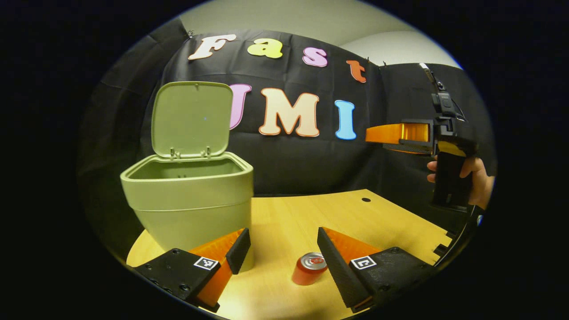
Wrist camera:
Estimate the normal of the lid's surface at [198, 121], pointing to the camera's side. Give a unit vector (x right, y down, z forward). x=0.54, y=0.28, z=-0.79
